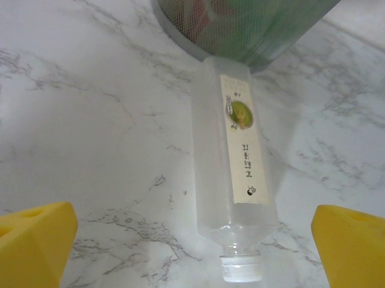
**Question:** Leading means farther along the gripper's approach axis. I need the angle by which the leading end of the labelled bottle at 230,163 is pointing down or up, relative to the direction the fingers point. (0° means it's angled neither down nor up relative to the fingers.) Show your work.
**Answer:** Ends: upper 219,55; lower 242,282
Axis, lower to upper (right, down, forward): (-0.04, -0.93, 0.38)
Fingers: (0.02, -0.50, 0.87)
Result: 38° up

